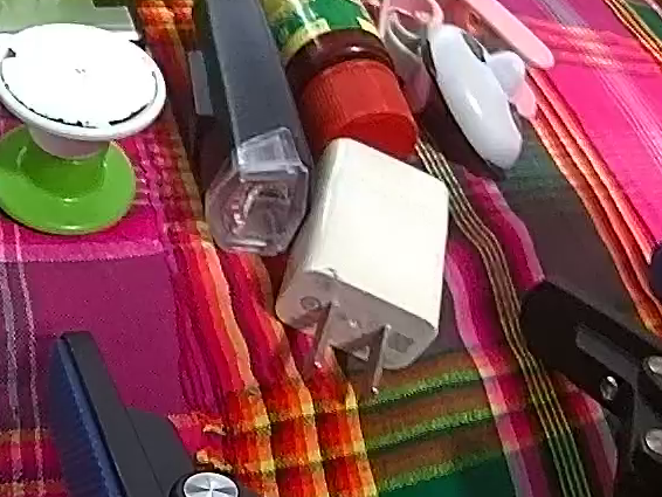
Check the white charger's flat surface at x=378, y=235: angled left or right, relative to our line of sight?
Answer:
right
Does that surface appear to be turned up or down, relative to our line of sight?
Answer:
up
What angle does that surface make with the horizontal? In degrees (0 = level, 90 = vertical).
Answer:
3°
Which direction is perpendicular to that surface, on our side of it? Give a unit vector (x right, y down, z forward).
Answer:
[0.41, -0.56, -0.71]
